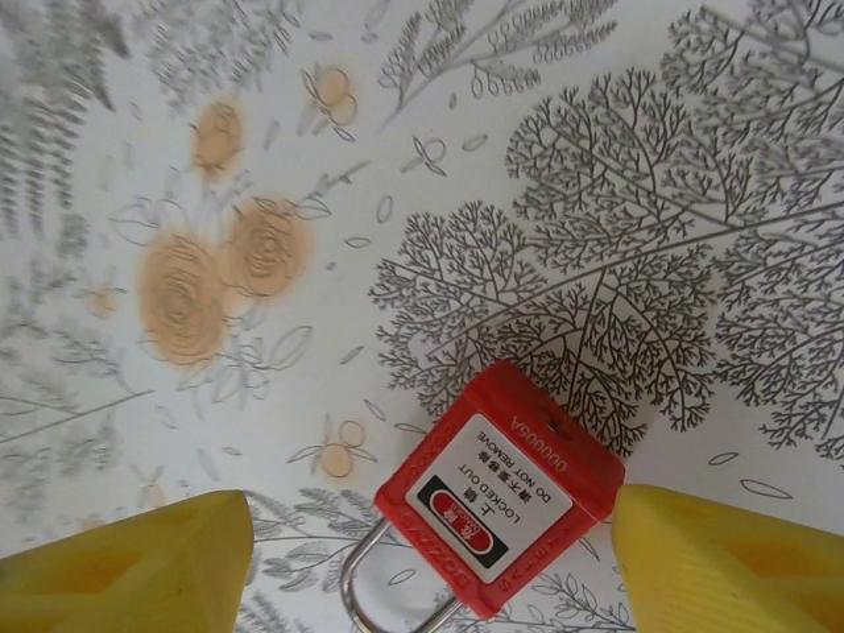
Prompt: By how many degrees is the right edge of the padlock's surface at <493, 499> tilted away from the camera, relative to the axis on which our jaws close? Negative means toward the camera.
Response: -25

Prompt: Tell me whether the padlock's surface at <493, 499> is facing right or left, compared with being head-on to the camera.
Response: left

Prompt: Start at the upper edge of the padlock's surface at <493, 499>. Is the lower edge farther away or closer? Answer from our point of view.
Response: farther away

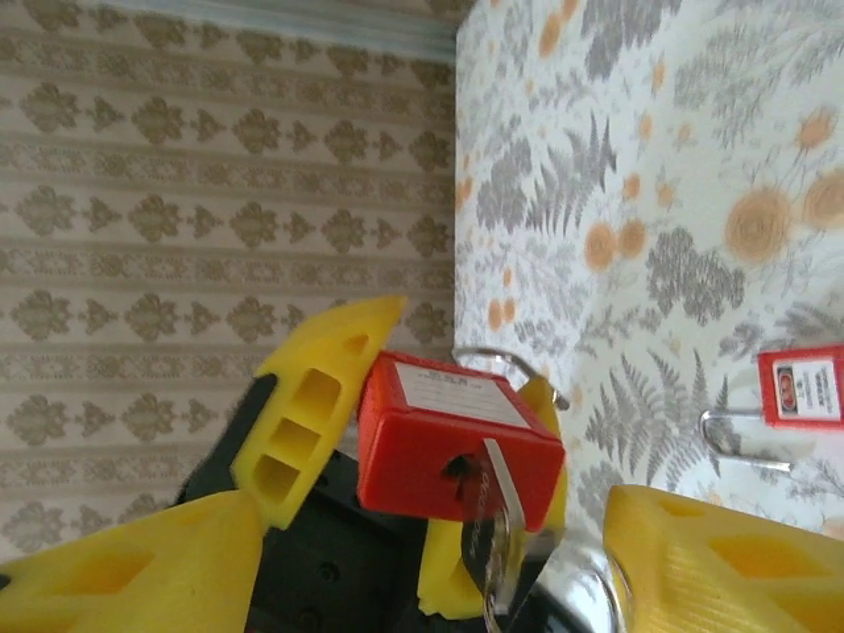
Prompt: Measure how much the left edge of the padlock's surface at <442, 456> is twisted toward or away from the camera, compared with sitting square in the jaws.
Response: 5° toward

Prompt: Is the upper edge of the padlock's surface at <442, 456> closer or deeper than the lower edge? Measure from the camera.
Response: closer

